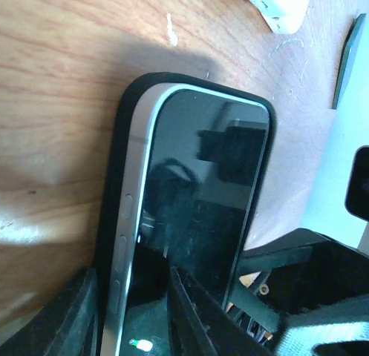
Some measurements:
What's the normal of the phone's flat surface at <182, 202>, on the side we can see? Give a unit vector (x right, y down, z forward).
(0.73, 0.26, -0.63)
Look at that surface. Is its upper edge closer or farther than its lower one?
Closer
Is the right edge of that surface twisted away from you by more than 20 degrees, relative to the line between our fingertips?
Yes
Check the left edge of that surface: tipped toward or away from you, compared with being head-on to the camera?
Toward
